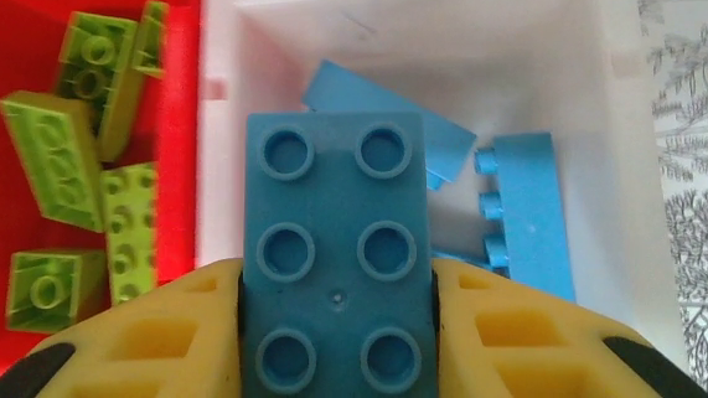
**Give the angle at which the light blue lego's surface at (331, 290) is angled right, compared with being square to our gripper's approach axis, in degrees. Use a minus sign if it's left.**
-3

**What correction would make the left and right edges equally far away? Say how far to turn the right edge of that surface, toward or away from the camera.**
Turn it away from the camera by 3 degrees.

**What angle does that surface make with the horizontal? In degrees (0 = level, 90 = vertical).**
8 degrees.

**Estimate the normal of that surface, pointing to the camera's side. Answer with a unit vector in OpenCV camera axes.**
x=0.00, y=0.01, z=-1.00

